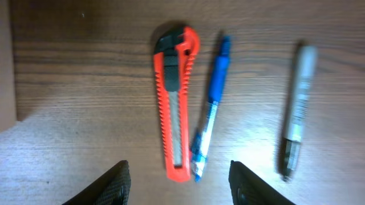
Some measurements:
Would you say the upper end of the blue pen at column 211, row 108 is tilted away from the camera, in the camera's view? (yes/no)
No
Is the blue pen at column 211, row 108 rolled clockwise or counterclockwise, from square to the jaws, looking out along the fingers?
Clockwise
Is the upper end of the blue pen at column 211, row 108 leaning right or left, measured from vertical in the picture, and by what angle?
14° right
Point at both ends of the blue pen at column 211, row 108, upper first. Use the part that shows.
column 229, row 36 and column 193, row 180
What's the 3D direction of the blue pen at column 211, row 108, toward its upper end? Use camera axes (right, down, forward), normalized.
(0.17, -0.92, -0.35)
